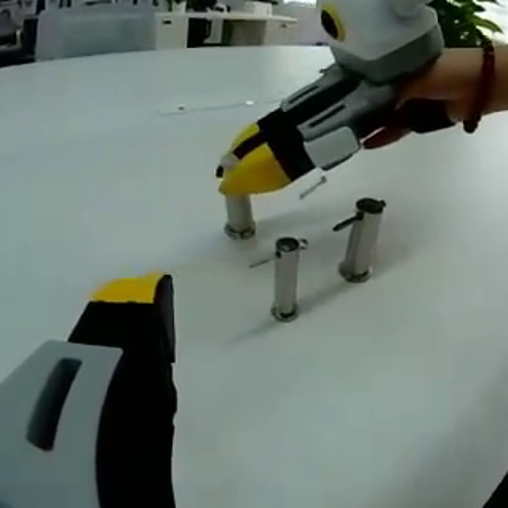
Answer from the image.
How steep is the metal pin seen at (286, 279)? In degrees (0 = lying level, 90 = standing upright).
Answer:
89 deg
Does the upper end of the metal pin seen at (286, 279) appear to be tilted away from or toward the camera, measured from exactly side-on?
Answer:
toward the camera
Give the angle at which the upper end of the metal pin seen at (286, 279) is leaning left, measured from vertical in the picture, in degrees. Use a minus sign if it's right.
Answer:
-3
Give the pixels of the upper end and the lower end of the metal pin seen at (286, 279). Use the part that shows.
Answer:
(288, 237) and (284, 321)
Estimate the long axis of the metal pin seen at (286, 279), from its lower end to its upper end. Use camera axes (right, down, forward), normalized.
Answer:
[-0.01, -0.73, -0.69]
